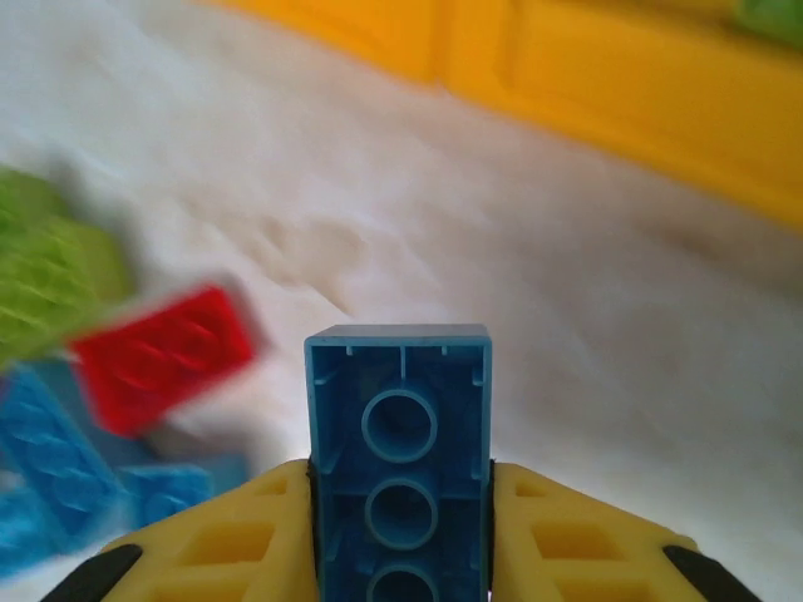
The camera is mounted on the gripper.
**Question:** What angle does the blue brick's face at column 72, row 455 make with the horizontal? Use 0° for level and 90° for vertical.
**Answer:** 2°

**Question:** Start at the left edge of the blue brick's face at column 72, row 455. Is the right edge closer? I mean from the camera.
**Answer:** yes

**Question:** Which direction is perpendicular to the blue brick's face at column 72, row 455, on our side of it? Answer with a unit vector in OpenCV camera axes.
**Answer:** [-0.30, -0.01, -0.95]

